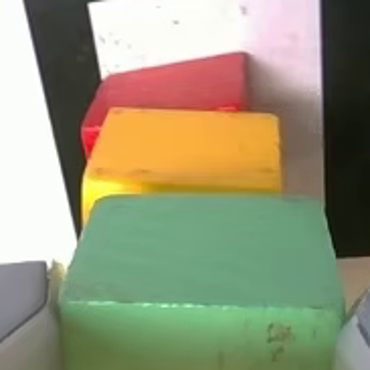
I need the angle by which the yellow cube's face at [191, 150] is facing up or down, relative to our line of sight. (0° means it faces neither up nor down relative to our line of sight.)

64° up

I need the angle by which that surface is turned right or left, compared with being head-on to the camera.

3° right

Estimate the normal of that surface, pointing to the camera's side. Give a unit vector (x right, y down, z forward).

x=0.02, y=-0.88, z=-0.48

